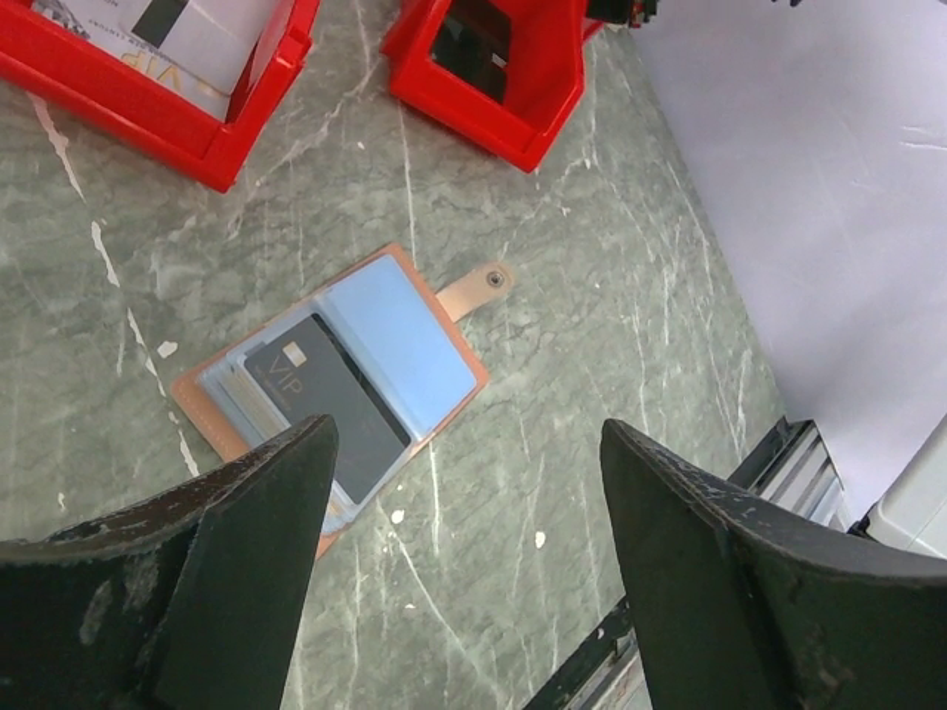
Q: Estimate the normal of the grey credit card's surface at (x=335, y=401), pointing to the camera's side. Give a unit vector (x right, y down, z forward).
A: (0.71, -0.34, -0.61)
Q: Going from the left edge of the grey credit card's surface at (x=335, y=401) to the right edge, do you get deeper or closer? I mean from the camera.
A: Deeper.
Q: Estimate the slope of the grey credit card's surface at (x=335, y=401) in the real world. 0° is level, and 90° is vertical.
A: 10°.
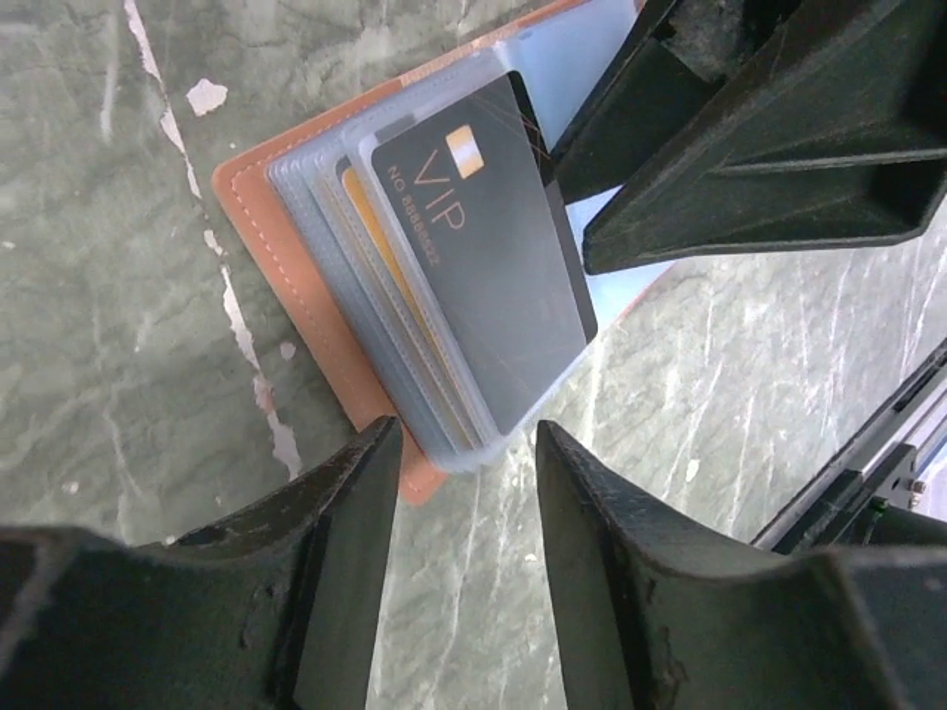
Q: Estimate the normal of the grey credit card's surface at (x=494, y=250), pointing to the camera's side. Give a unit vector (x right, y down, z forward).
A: (0.67, 0.11, -0.73)
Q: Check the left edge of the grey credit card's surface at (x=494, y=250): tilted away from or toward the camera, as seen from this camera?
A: Toward the camera.
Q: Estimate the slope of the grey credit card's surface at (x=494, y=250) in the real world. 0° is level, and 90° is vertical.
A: 5°.
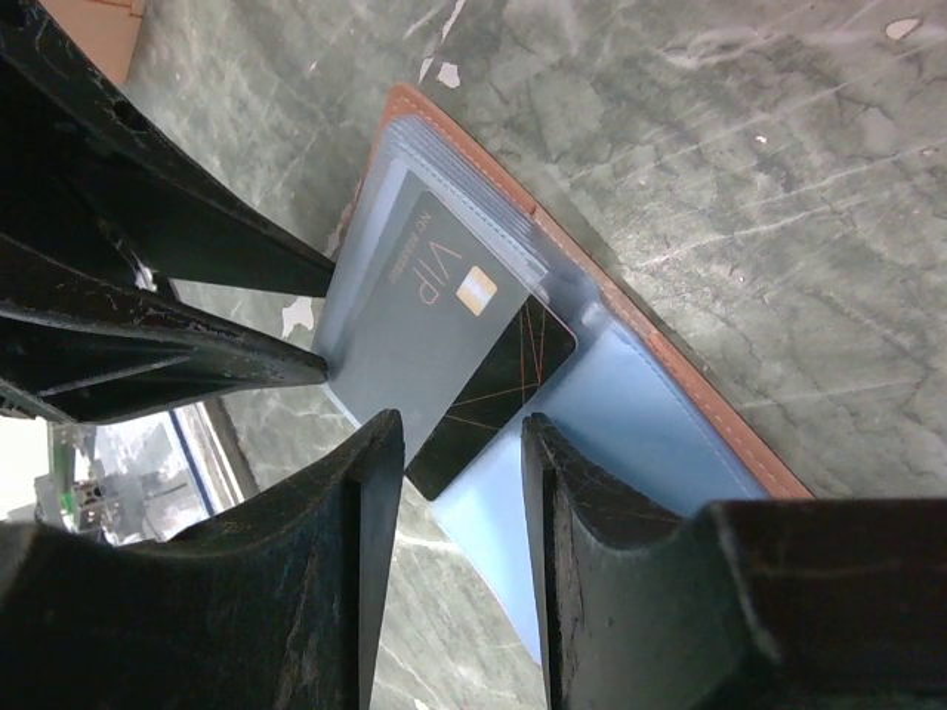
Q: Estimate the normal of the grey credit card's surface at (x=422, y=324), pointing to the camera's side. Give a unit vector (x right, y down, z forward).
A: (-0.64, 0.27, -0.72)
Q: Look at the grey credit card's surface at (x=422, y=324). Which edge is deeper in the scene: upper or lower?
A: The lower edge.
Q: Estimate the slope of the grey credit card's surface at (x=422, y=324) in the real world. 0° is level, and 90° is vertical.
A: 6°.
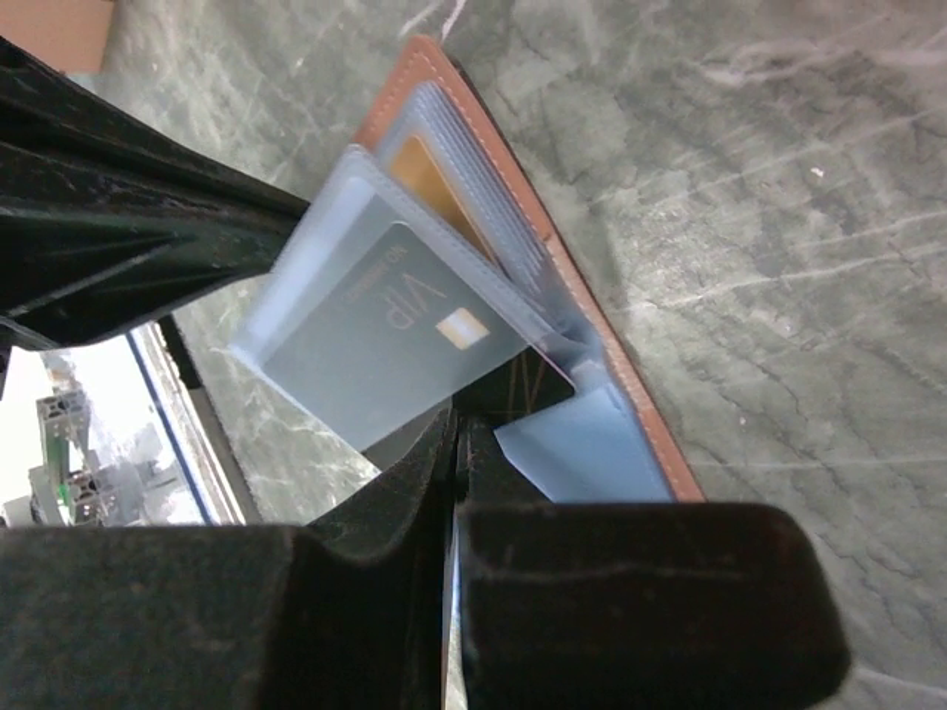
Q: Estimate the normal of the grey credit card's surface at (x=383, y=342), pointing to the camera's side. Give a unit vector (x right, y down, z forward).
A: (-0.38, 0.57, -0.73)
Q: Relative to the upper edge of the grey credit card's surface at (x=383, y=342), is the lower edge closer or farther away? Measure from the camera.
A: Farther away.
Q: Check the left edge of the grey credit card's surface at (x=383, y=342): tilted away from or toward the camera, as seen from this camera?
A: Away from the camera.
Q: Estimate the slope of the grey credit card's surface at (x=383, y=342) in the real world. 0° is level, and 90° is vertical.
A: 27°.
